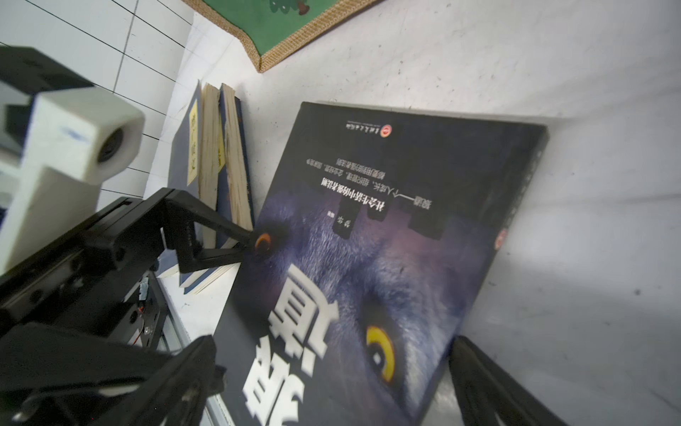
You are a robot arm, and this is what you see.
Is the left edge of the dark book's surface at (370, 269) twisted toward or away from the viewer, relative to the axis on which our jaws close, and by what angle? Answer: 38° away from the viewer.
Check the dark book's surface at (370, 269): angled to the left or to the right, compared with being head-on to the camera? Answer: To the left.
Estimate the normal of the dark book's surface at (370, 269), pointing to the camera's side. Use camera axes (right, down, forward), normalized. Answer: x=-0.59, y=-0.21, z=-0.78
